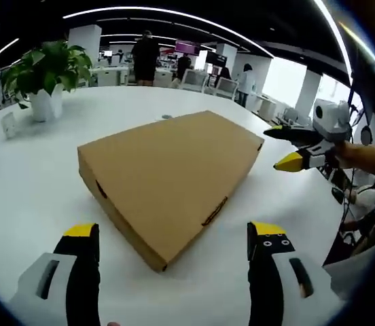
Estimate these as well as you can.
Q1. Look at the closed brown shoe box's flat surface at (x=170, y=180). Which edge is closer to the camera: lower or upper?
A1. the lower edge

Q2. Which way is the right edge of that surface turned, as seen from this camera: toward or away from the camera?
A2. away from the camera

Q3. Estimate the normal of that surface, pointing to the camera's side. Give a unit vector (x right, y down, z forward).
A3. (0.23, -0.75, -0.62)

